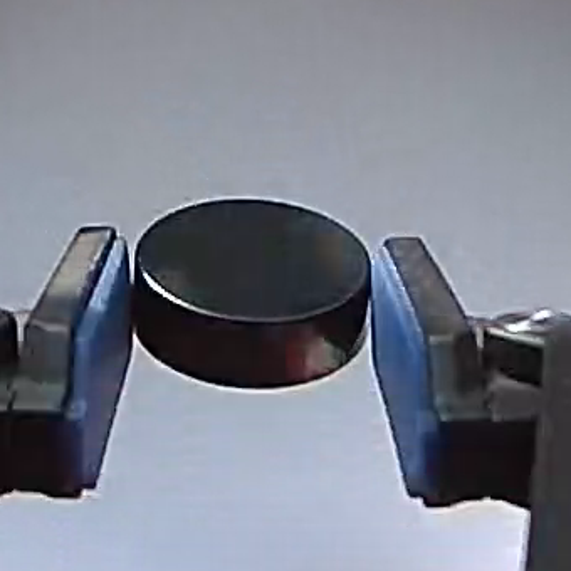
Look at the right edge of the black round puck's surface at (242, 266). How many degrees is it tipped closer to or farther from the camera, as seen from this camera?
farther from the camera by 2°
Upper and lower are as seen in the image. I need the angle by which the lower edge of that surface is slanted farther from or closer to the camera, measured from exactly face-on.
closer to the camera by 54°
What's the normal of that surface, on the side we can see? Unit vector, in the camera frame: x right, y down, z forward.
[0.04, -0.80, -0.60]
